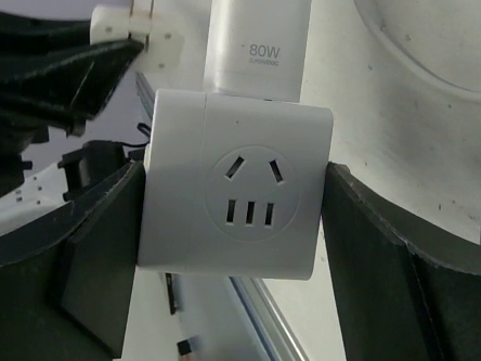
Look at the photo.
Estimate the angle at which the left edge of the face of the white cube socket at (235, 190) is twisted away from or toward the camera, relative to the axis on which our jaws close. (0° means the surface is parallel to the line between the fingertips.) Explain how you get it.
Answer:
Normal (right, down, forward): (0.10, 0.17, -0.98)
Line between the fingertips: (1.00, 0.00, 0.01)
Result: Toward by 5°.
